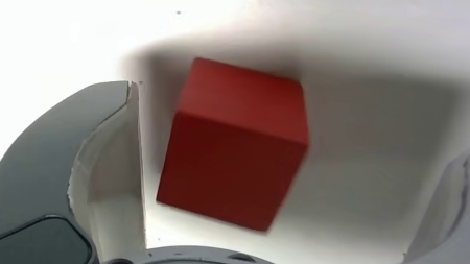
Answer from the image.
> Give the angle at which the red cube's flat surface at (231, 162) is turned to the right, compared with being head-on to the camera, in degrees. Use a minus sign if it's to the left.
-2
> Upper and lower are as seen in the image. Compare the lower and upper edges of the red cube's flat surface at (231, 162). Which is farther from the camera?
lower
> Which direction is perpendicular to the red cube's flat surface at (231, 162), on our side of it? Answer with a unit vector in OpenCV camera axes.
[-0.03, 0.33, -0.95]
